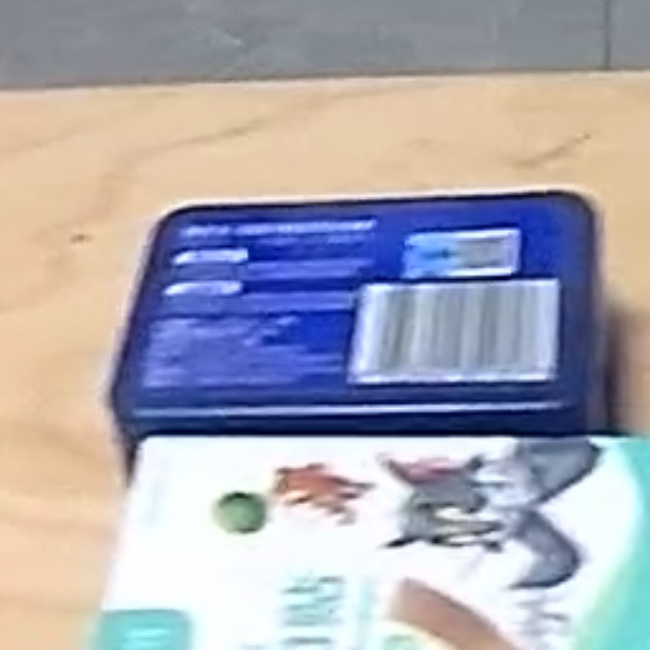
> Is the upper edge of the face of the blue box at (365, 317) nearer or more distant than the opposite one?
More distant
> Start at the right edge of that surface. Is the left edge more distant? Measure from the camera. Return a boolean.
True
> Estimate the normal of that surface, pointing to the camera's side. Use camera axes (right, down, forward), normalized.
[-0.15, -0.73, -0.67]
